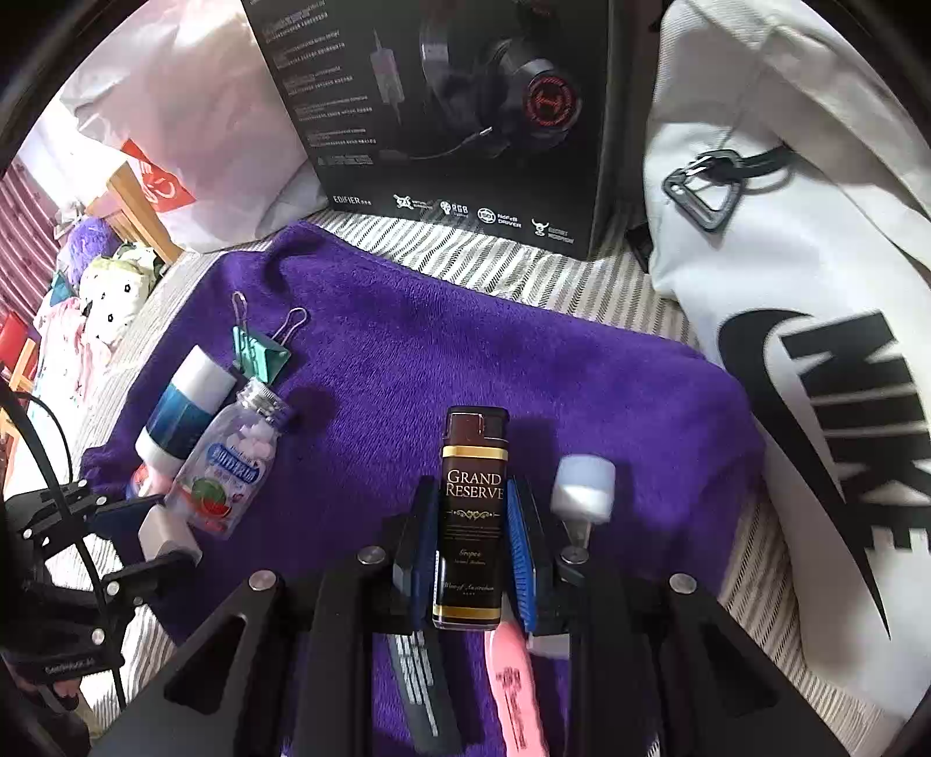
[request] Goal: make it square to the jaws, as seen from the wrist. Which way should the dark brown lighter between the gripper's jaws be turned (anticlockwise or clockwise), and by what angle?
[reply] turn it anticlockwise by 2°
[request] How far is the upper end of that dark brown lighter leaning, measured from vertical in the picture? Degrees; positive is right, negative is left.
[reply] 2
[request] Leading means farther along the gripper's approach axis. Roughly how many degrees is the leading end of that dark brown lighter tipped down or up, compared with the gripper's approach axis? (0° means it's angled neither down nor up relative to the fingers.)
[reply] up by 54°
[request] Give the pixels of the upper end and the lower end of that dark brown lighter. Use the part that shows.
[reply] (474, 406) and (465, 630)
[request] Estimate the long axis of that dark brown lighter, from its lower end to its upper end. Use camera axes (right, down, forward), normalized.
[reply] (0.04, -0.91, 0.41)
